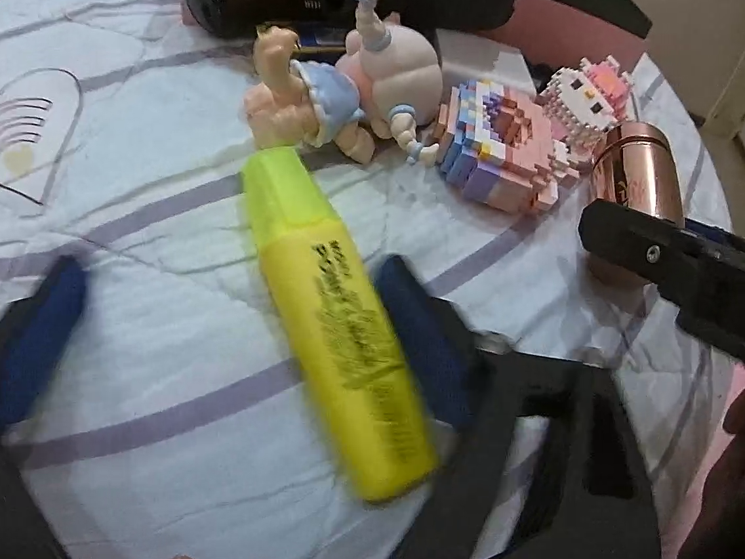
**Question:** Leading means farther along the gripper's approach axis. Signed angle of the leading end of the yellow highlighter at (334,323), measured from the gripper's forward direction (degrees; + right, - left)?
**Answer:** -18

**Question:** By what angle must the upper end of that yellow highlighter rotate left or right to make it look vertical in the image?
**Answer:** turn it right by 22 degrees

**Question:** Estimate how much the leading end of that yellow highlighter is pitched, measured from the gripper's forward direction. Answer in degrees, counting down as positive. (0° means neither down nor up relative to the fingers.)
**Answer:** -34

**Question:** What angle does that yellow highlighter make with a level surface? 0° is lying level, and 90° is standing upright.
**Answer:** 1 degree

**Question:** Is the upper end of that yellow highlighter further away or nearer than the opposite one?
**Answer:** further away

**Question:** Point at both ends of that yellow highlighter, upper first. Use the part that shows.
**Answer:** (260,148) and (401,495)

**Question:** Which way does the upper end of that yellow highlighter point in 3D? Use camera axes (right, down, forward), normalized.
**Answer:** [-0.43, -0.87, 0.23]

